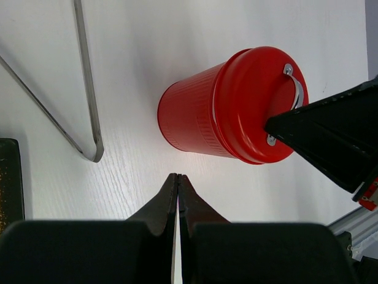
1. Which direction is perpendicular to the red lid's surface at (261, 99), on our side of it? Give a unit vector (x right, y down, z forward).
x=0.41, y=0.03, z=-0.91
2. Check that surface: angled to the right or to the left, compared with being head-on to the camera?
Right
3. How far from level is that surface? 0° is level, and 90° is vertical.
5°
